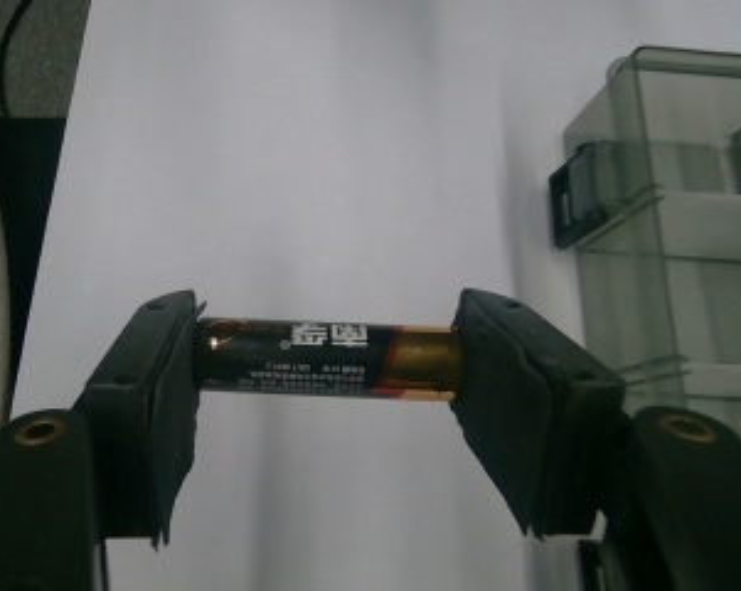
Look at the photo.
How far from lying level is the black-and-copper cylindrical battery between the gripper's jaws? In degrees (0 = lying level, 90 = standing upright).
4 degrees

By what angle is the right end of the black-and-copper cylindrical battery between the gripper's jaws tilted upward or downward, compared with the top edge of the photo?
Down by 3 degrees

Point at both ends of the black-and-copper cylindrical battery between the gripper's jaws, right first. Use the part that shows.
column 459, row 369 and column 194, row 353

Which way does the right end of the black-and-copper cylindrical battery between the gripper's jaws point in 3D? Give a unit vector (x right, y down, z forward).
(0.99, 0.05, 0.13)

